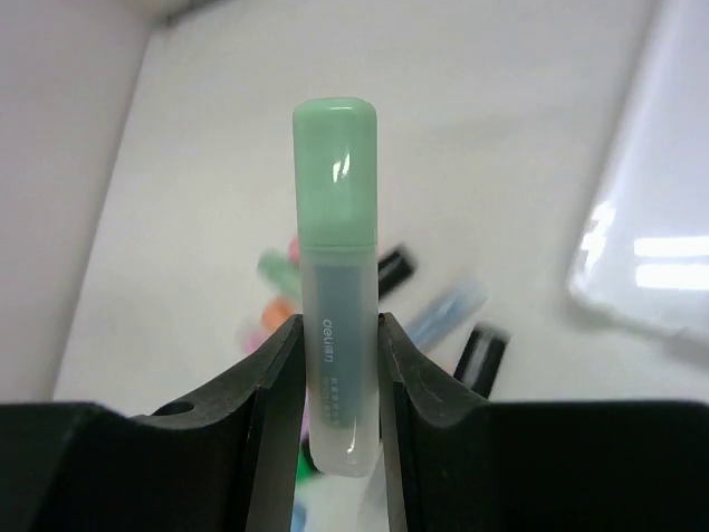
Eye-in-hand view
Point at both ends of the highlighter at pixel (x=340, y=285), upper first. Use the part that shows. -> (x=337, y=98) and (x=343, y=477)
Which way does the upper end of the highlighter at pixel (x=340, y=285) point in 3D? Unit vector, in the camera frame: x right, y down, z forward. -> [-0.01, -0.97, -0.26]
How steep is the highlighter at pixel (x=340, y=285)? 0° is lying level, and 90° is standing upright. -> 27 degrees.
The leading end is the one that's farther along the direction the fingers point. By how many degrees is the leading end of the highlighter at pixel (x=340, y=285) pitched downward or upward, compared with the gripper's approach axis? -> 55 degrees up.
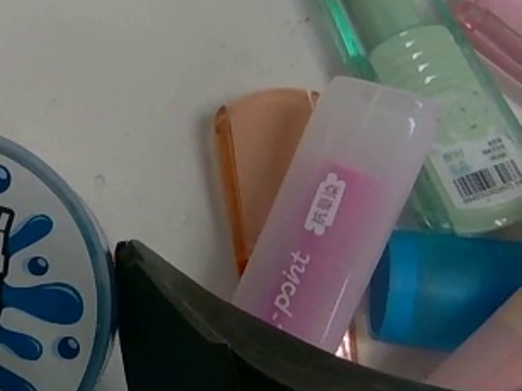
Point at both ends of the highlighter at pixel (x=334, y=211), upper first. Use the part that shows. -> (x=389, y=86) and (x=281, y=329)
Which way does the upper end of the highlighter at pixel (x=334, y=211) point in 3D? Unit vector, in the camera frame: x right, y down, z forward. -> [0.38, -0.93, -0.01]
